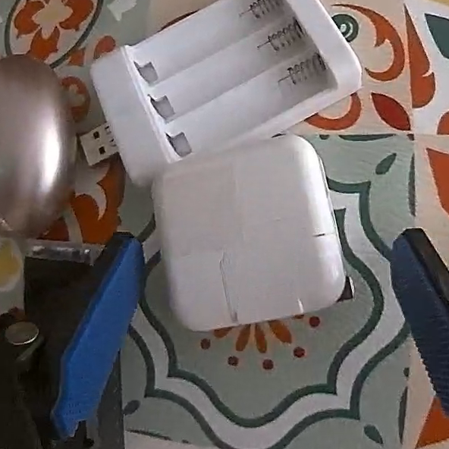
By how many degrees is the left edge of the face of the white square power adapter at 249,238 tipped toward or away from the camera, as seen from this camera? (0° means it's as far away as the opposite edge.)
11 deg away from the camera
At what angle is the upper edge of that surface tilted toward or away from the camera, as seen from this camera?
4 deg away from the camera
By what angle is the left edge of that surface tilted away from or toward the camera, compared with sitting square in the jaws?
10 deg away from the camera
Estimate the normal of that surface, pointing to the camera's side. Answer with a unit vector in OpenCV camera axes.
x=-0.25, y=-0.09, z=-0.96
